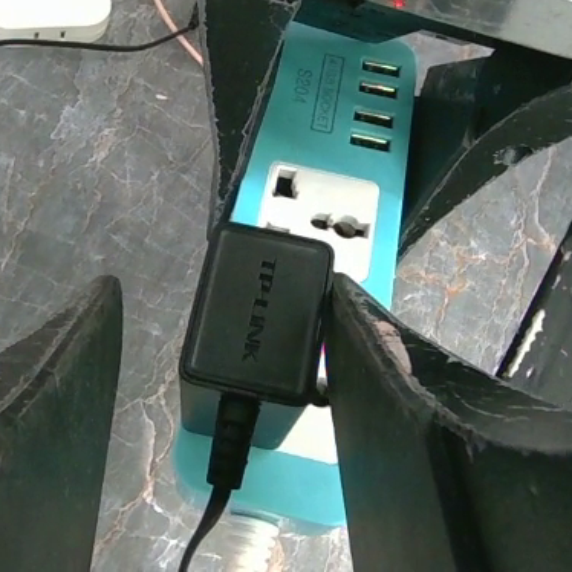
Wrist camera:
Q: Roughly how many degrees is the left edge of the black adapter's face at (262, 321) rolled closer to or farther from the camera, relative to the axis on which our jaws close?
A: 4 deg closer to the camera
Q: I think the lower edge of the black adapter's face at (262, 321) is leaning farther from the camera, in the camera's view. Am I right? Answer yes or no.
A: no
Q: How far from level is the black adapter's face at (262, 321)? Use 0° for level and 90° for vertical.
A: 13 deg
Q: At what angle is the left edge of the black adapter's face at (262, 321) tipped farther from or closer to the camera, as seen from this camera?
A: 7 deg closer to the camera
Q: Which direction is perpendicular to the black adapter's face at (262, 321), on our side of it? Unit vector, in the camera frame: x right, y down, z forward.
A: [0.15, -0.22, -0.96]
